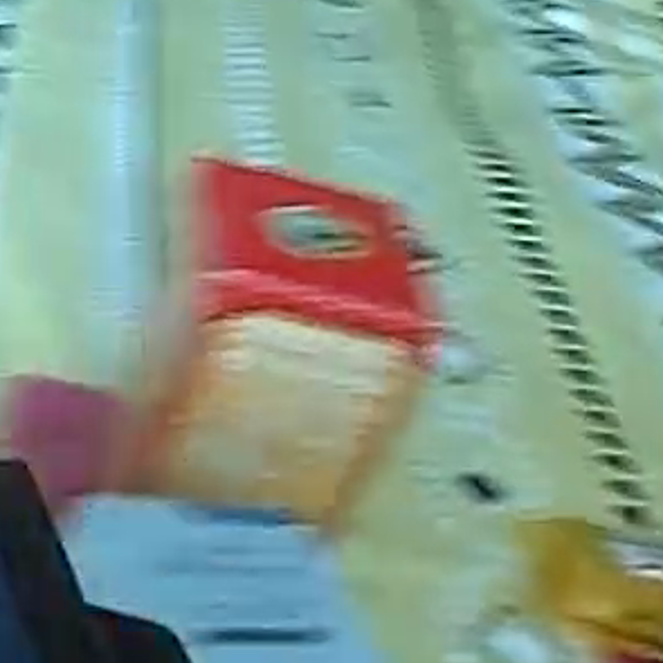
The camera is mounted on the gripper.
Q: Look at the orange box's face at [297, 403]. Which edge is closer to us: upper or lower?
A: upper
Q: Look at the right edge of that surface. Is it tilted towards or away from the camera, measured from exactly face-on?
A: away
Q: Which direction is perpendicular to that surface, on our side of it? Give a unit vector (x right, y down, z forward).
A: x=0.18, y=0.55, z=-0.81
